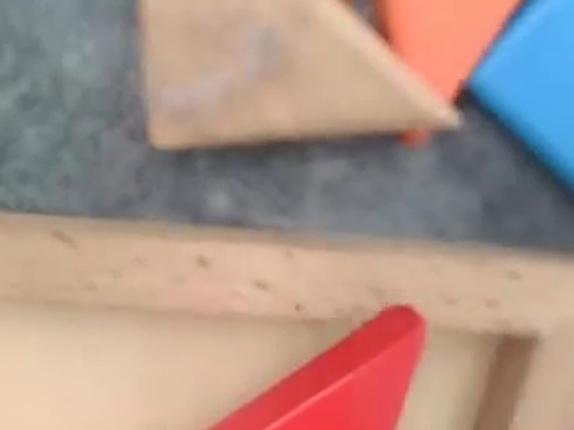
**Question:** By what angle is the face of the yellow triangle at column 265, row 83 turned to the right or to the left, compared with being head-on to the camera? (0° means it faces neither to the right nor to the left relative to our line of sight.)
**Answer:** 8 degrees to the left

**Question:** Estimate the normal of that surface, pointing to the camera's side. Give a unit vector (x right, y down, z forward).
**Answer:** x=-0.11, y=0.27, z=-0.96

